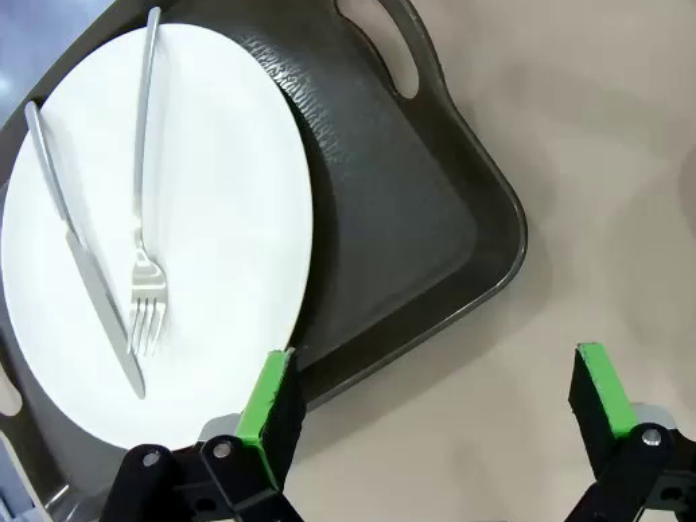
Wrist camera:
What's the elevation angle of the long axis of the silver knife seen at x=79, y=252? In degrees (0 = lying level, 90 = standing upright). 4 deg.
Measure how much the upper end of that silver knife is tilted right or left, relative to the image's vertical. 22 deg left.
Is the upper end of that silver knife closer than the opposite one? No.
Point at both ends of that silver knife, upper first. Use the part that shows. x=29, y=101 and x=150, y=393
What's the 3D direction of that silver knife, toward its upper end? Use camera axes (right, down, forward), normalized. x=-0.54, y=-0.83, z=0.12
